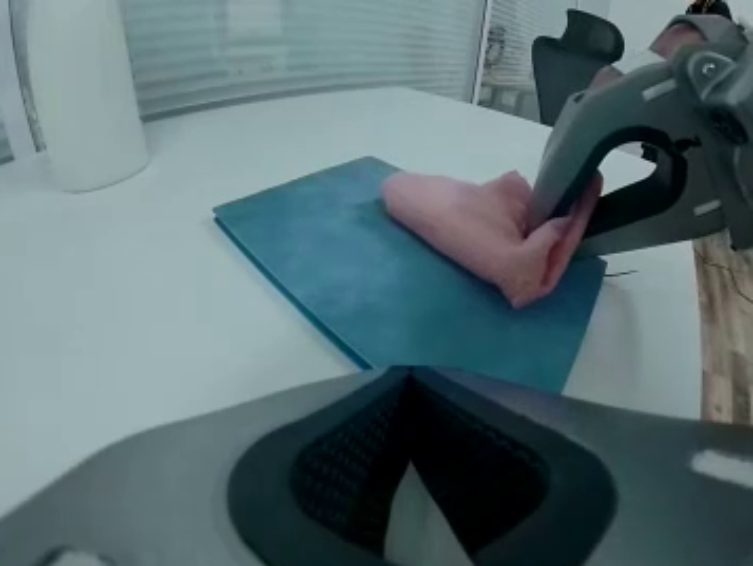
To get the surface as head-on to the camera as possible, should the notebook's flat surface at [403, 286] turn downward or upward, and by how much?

Turn it down by 43 degrees.

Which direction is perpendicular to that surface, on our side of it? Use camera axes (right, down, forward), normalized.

(0.04, -0.69, -0.72)

